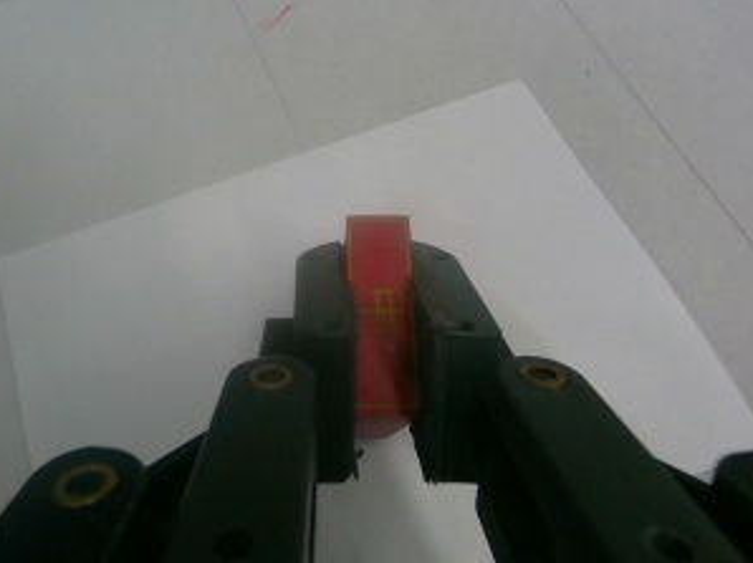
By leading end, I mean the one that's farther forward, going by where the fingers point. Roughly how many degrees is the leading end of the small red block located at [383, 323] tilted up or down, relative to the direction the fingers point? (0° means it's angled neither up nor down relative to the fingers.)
up by 49 degrees
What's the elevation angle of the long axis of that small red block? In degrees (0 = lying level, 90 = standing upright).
1 degree
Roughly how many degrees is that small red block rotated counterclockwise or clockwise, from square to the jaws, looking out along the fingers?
counterclockwise by 2 degrees
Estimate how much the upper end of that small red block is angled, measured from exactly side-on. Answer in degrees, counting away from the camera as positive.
16
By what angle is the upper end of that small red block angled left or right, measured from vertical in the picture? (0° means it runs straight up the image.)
left by 4 degrees
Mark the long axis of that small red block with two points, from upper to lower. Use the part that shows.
[376, 214] and [390, 438]
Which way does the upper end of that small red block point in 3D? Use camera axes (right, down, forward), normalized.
[-0.05, -0.94, 0.35]
